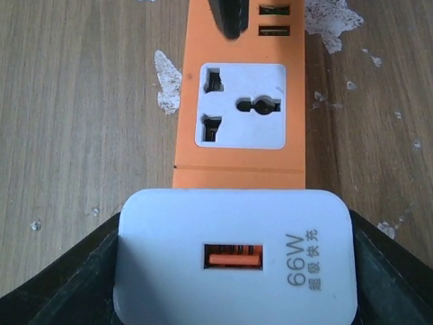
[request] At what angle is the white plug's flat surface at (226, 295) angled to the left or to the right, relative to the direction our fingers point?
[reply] 3° left.
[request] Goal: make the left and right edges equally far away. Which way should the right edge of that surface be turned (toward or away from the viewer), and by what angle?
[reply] Turn it 4° away from the viewer.
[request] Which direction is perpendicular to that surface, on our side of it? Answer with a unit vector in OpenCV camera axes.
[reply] [-0.10, -0.10, -0.99]
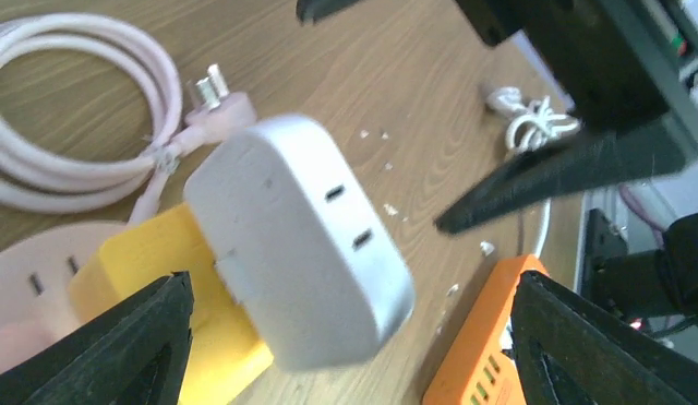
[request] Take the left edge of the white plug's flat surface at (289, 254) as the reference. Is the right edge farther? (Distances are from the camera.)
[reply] No.
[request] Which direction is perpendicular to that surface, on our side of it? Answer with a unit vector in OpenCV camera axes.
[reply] [-0.57, 0.37, -0.73]
